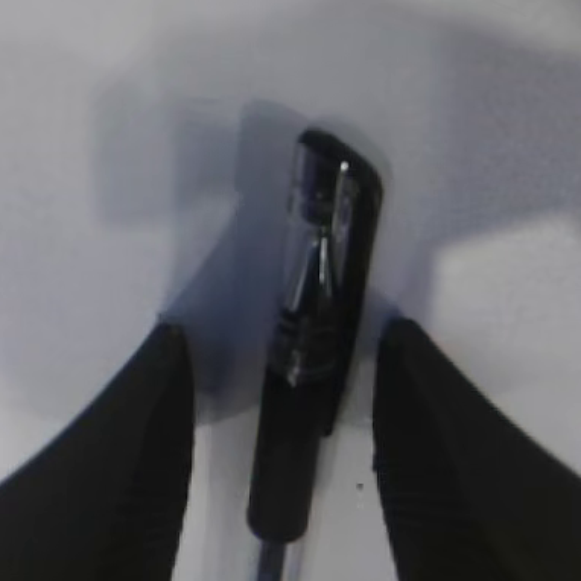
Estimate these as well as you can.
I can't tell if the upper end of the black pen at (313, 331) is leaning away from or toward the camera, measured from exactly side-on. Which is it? toward the camera
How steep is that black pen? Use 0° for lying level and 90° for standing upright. 2°
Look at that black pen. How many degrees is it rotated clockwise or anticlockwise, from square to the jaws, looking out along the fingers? 10° clockwise
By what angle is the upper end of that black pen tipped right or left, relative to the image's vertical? 13° right
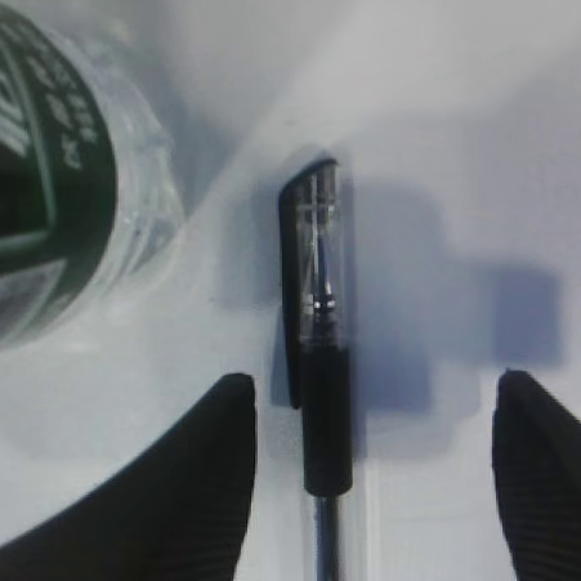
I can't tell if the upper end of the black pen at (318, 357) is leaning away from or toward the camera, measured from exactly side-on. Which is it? toward the camera
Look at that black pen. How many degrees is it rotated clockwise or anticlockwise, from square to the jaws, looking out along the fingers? 4° anticlockwise
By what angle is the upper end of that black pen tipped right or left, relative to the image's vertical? 4° left
